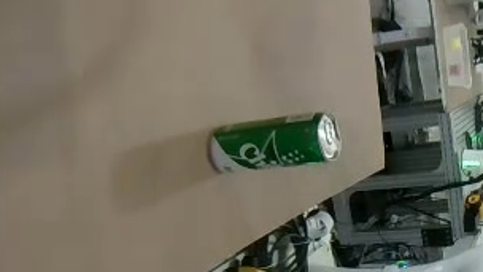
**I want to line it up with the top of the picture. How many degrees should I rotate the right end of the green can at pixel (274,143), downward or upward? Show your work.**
Ends: right (340,135); left (209,152)
Result: turn it 7° downward

